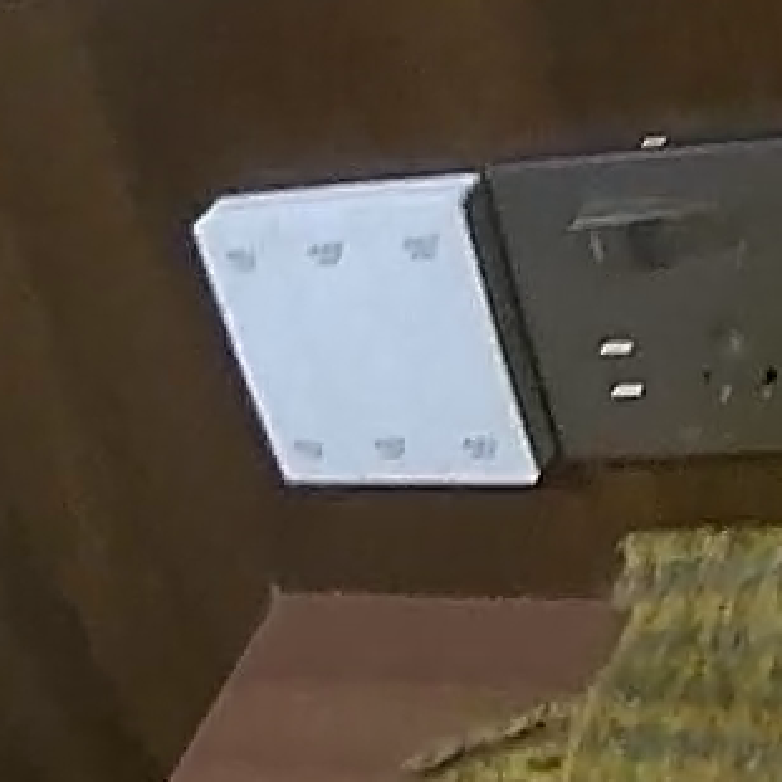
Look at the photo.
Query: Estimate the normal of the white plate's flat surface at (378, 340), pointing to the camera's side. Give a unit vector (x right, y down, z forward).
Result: (-0.43, 0.55, -0.72)
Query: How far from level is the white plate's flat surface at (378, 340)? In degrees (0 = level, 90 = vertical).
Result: 89°
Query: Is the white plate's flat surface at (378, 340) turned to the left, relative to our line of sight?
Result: yes
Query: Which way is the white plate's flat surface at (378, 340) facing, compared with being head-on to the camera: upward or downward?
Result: down
